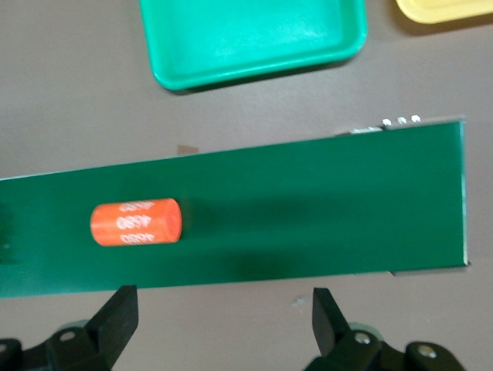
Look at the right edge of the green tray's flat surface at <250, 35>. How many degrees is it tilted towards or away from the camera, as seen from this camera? 6° towards the camera.
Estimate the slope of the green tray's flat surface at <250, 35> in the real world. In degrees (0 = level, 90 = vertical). 1°.
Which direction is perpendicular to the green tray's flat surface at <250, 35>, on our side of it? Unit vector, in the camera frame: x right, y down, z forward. [-0.12, 0.13, -0.98]
